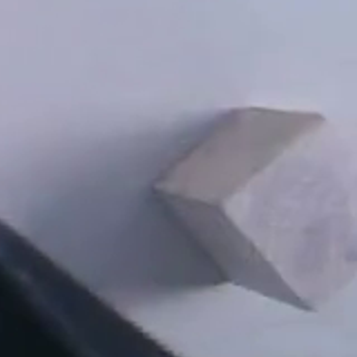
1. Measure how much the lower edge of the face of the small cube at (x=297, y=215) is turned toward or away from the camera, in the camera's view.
8 deg away
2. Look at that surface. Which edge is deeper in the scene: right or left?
right
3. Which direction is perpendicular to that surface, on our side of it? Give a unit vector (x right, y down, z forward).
(0.40, 0.11, -0.91)
